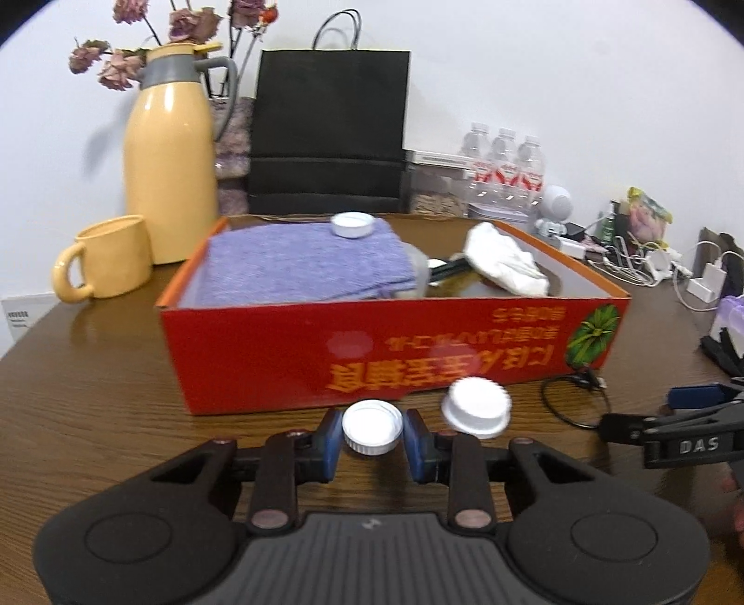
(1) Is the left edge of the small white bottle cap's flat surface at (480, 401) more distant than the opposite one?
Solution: nope
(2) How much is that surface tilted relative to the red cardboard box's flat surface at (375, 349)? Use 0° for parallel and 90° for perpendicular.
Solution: 89°
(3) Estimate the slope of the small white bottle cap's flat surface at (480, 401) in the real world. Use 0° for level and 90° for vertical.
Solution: 2°
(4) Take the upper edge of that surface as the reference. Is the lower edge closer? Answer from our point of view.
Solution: yep
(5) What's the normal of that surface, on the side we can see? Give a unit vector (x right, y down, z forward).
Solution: (0.07, -0.88, -0.46)
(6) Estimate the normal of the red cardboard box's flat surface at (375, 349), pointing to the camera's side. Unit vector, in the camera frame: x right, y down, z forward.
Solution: (0.22, 0.47, -0.85)
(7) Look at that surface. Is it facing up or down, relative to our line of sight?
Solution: down
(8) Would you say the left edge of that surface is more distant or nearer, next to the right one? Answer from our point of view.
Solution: nearer
